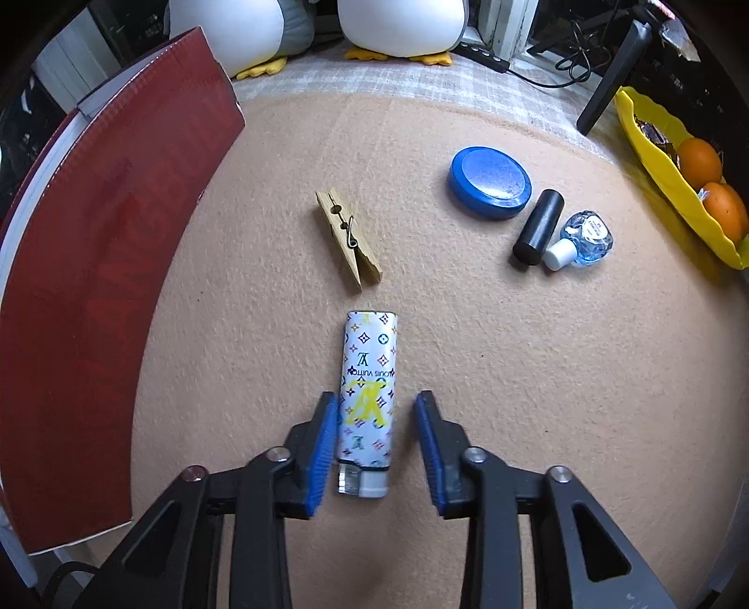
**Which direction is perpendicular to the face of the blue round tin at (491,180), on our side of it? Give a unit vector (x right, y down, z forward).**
[-0.03, -0.27, -0.96]

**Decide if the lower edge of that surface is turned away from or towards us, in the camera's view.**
towards

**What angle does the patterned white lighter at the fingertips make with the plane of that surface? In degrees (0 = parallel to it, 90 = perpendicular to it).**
1°

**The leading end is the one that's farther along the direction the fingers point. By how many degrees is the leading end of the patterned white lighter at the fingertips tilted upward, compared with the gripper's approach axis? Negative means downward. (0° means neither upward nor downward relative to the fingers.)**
63

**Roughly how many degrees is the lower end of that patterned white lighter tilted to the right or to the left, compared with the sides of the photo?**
left by 2°

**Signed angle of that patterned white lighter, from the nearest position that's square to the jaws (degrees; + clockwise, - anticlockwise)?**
2

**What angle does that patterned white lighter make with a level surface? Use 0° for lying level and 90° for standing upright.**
1°

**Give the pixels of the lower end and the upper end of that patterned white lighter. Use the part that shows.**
(365,497) and (370,310)

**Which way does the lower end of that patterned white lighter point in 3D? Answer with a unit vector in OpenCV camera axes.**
[-0.03, 0.96, -0.28]

